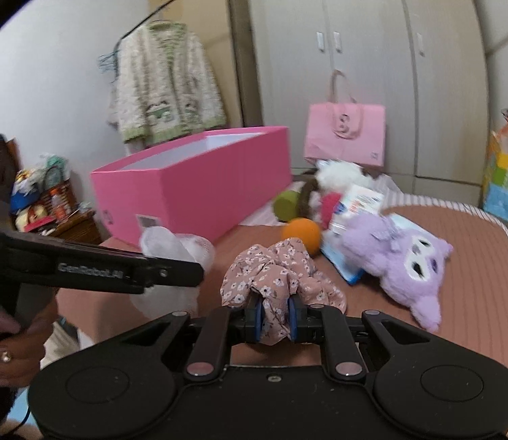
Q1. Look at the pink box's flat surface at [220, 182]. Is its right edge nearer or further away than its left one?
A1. Further away.

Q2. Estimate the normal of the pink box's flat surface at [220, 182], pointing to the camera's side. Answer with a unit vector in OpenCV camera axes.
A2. [0.83, 0.15, -0.54]

